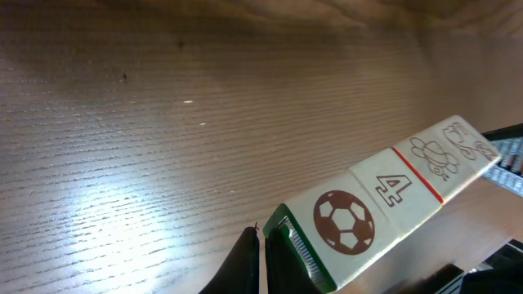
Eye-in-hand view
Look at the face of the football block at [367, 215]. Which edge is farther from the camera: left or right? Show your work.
Normal (right, down, forward): [0.24, -0.57, -0.79]
Result: right
